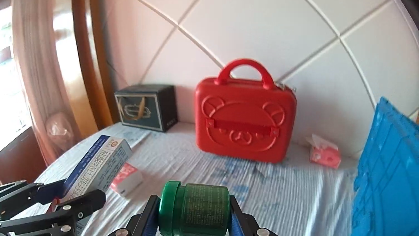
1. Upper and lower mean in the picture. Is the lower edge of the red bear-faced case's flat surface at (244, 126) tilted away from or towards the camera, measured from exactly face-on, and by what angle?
23° away from the camera
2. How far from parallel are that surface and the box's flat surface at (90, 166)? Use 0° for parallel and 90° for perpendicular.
73°
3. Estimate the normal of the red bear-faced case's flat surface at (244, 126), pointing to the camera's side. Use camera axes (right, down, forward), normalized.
(-0.27, 0.36, -0.89)
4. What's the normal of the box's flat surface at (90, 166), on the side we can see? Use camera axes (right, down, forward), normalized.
(0.00, -0.78, -0.63)
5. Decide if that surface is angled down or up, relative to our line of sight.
Up
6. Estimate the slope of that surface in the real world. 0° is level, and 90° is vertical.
14°
